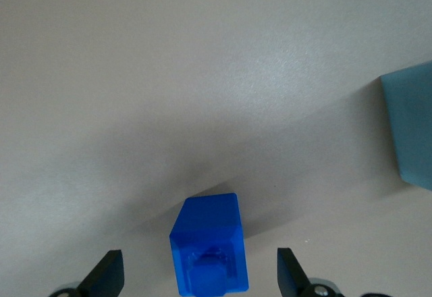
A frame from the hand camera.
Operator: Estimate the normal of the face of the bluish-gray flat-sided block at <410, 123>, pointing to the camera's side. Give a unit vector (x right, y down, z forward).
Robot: (-0.96, 0.25, 0.11)
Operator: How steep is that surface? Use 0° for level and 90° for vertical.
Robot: 87 deg
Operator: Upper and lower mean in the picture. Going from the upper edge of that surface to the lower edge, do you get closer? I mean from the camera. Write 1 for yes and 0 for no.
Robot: 0
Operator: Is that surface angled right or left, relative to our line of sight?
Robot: Left
